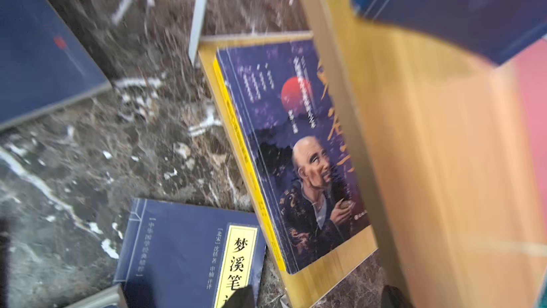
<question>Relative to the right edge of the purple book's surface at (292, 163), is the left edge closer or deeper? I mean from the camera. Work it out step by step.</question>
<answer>Normal (right, down, forward): (0.29, -0.11, -0.95)
Result: Closer</answer>
